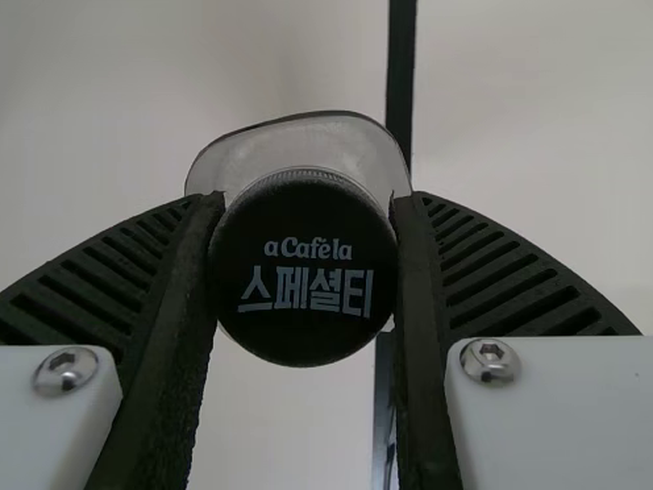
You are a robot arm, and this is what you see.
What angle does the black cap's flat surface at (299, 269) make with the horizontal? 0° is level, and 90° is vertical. 10°
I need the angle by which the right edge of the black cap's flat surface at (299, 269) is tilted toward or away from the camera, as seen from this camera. 5° toward
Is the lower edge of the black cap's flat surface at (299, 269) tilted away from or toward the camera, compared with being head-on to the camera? away
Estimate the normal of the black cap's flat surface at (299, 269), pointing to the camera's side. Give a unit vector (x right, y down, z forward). [-0.04, 0.27, -0.96]
